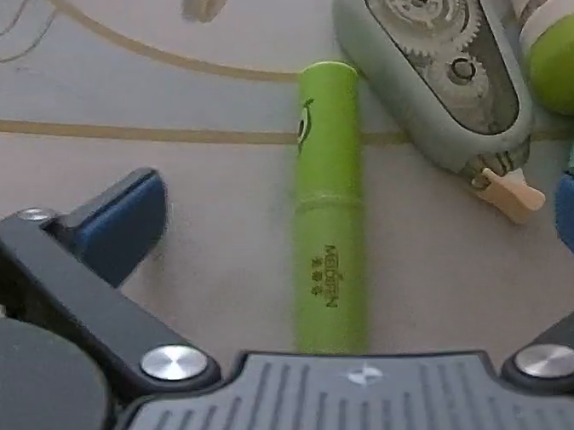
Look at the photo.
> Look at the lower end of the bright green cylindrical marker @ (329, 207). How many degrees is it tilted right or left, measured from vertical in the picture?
0 degrees
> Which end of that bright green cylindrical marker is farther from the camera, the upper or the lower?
the upper end
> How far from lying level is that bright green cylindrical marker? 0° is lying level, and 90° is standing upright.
0 degrees
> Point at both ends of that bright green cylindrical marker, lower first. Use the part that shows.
(329, 353) and (330, 60)
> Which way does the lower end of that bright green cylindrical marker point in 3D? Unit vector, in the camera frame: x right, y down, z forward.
[-0.04, 0.94, -0.35]
